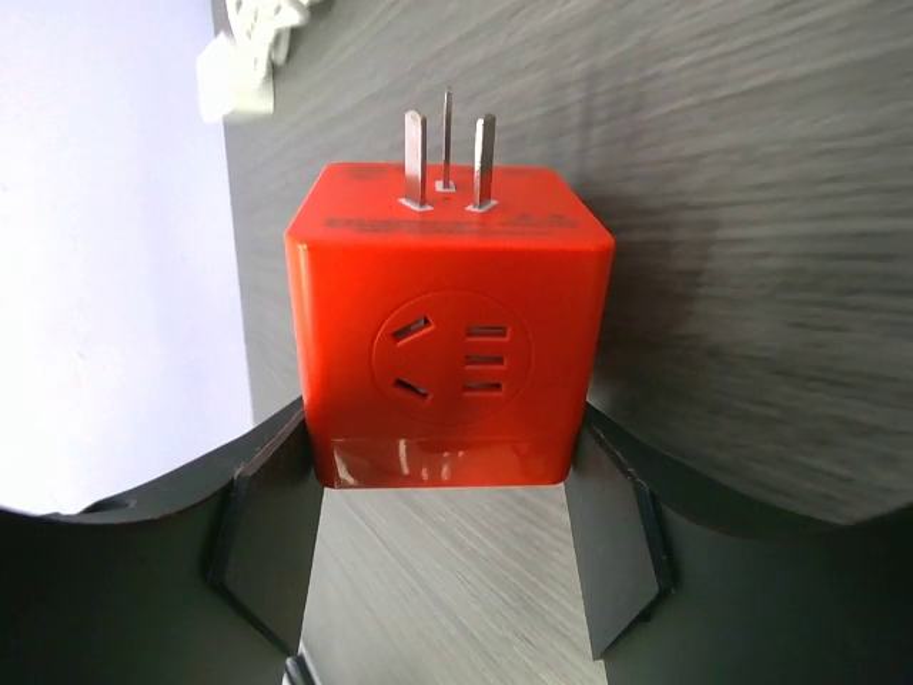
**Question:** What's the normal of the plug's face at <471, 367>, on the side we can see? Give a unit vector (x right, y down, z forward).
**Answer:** (0.06, 0.52, -0.85)

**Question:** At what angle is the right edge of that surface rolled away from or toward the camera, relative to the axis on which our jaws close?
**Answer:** Away by 4 deg

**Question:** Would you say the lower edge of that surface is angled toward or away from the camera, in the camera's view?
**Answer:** Away

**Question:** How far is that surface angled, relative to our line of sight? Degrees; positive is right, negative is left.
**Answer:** 6

